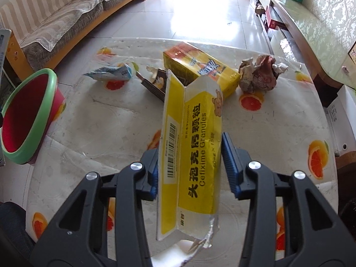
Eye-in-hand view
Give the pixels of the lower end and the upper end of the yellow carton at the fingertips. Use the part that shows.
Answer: [185, 246] and [196, 71]
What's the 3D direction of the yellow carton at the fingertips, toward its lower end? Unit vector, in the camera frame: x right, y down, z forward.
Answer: (-0.10, 0.94, -0.31)
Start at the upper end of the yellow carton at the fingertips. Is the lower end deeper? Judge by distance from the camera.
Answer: no
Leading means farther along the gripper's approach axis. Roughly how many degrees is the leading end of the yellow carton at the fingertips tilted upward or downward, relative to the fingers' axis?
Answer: upward by 43°
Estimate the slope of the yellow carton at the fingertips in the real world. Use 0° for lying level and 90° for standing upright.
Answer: 6°
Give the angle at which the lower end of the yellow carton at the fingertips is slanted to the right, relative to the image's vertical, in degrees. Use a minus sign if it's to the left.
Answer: -4
